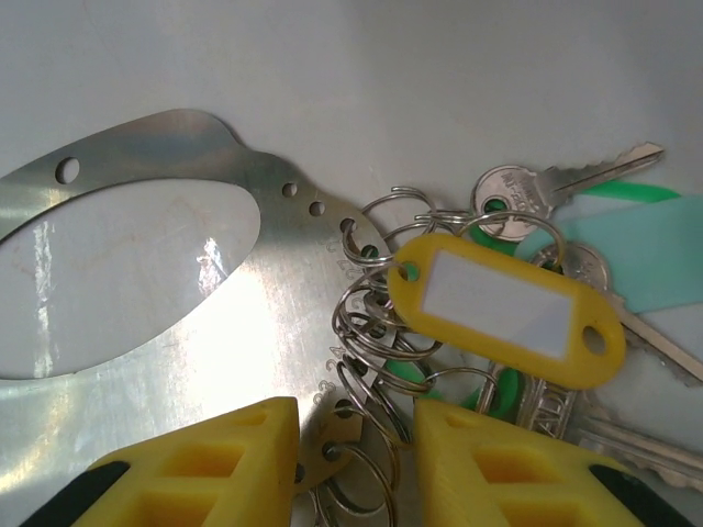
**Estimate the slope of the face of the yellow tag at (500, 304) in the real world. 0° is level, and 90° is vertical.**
15 deg

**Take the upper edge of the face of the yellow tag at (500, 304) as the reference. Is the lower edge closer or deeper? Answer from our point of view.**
closer

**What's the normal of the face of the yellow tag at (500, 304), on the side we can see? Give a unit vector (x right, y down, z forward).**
[0.03, -0.27, -0.96]

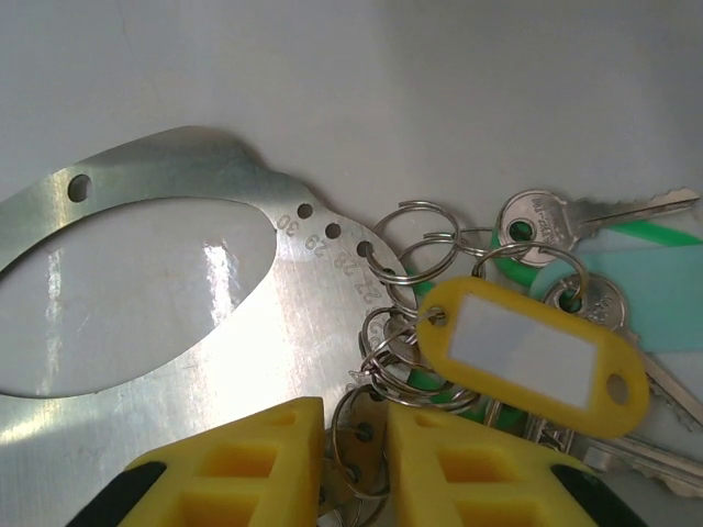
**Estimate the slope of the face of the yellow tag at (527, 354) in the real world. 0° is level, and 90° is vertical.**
9 deg

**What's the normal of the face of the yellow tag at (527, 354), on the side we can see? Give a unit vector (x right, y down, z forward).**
[-0.12, -0.27, -0.95]

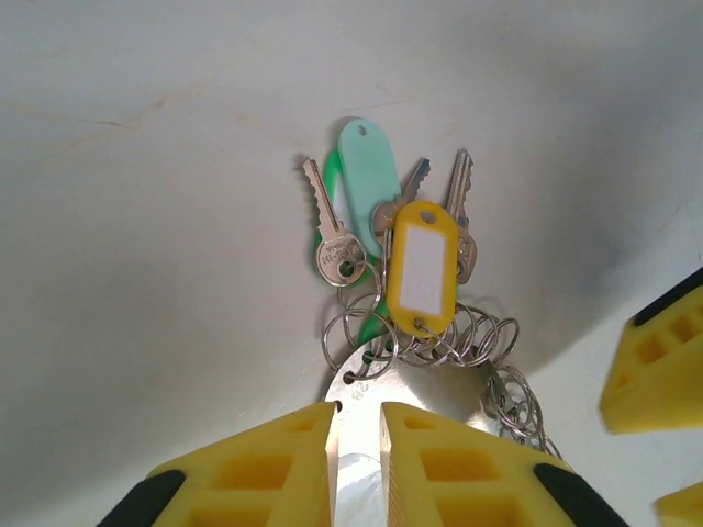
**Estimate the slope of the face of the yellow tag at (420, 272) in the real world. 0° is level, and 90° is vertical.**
21 deg

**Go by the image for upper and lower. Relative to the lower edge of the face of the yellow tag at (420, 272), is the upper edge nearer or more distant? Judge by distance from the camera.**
more distant

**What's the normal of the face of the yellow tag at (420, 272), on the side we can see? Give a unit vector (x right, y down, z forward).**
[0.26, -0.37, -0.89]

